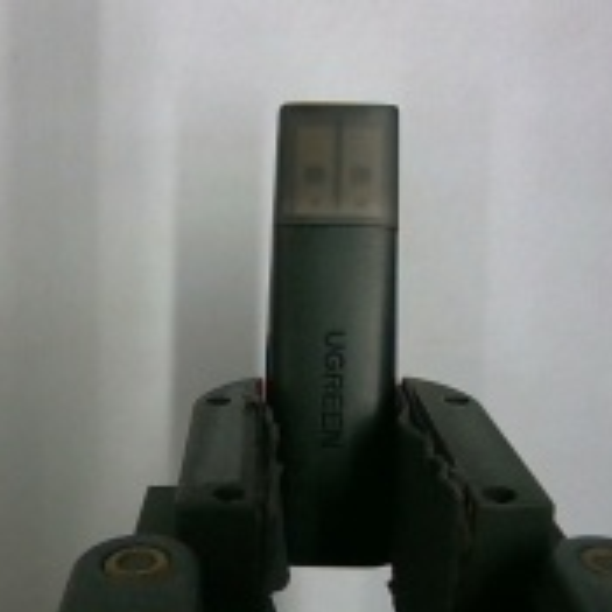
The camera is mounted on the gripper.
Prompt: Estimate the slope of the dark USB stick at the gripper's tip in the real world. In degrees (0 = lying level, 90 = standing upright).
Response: 3°

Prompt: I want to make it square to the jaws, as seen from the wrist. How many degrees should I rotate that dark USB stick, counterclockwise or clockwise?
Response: Turn it 1° clockwise

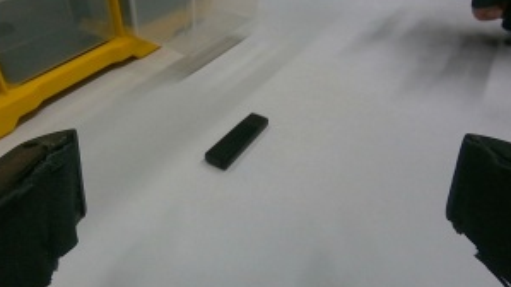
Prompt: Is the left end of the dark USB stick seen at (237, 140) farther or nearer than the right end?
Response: Nearer

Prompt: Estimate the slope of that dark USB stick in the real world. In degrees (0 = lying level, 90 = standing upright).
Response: 1°

